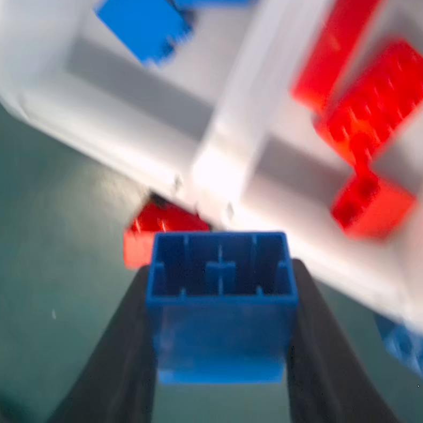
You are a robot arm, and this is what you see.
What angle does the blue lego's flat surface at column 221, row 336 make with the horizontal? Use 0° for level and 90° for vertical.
19 deg

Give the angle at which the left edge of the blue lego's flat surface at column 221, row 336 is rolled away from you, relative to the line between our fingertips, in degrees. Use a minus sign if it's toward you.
1

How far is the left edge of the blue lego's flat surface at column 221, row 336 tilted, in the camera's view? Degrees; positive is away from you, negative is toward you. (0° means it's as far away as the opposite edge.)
-2

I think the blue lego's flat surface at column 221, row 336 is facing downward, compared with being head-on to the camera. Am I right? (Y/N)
Y

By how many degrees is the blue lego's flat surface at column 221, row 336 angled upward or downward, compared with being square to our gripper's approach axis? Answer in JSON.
{"direction": "up", "degrees": 1}

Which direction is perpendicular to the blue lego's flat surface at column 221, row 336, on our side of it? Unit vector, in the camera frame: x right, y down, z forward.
(0.00, 0.71, -0.71)

